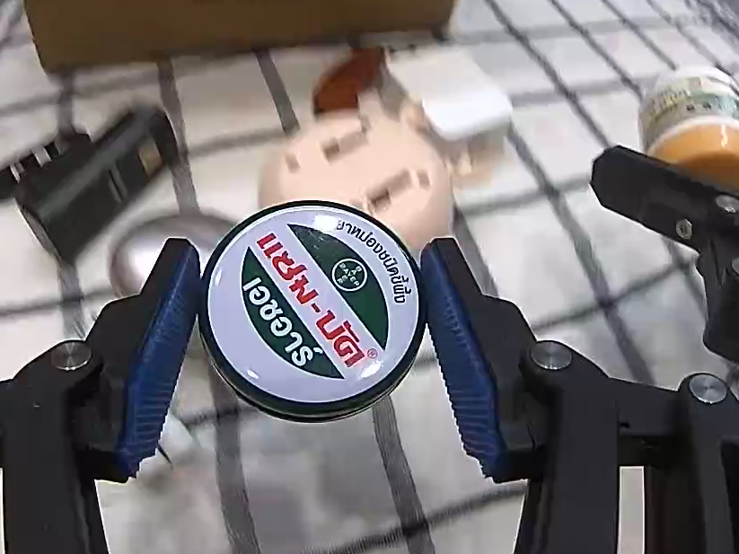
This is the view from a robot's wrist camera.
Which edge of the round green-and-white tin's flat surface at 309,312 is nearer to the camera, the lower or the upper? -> The lower edge
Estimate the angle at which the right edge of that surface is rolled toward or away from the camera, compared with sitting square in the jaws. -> 1° away from the camera
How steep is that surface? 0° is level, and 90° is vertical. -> 9°
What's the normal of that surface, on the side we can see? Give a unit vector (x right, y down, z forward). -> (0.13, -0.34, -0.93)
